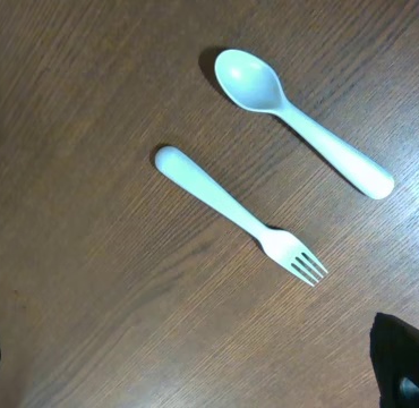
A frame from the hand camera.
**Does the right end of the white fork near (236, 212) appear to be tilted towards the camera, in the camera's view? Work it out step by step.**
Ends: right (321, 278); left (158, 152)
Axis, left to right (right, down, forward): [0.78, 0.60, 0.19]
Result: no

